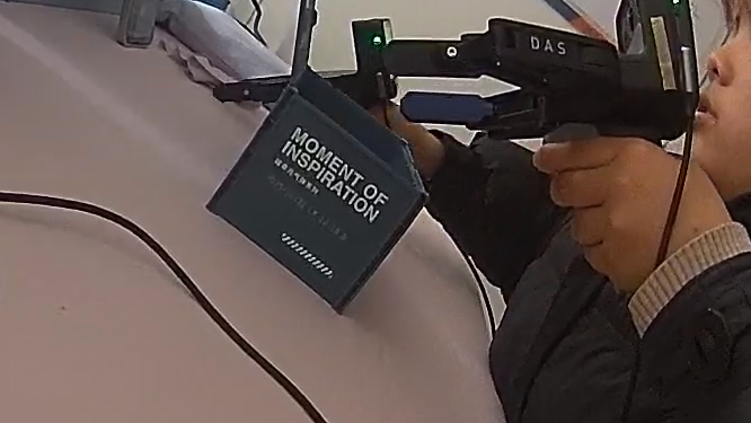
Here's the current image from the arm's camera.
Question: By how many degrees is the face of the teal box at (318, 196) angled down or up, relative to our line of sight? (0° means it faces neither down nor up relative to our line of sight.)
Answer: 12° down

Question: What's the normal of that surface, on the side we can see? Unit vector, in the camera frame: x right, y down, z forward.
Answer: (0.07, 0.22, -0.97)

